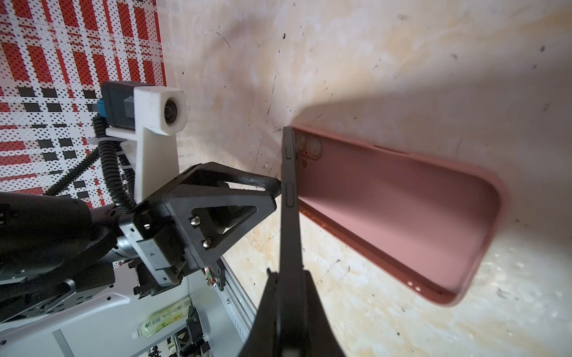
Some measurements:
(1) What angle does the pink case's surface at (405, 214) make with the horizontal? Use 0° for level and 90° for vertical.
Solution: 1 degree.
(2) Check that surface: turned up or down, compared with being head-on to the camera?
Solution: Down.
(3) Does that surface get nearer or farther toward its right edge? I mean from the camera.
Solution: Nearer.
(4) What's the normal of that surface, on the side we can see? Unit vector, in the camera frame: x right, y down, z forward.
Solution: (-0.76, 0.20, -0.61)
